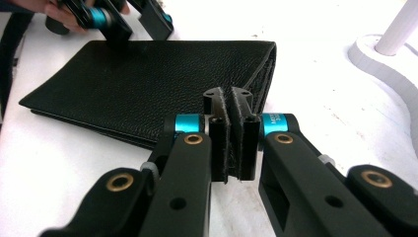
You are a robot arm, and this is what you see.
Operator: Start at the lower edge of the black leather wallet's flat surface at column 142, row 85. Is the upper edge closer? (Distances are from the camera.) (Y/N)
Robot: N
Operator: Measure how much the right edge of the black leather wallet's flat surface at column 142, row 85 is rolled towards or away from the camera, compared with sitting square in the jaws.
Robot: towards by 13°
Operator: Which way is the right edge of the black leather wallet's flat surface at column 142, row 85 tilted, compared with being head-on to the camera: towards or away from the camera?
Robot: towards
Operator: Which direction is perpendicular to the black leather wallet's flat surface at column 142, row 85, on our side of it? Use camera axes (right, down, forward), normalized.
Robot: [-0.22, -0.58, -0.78]
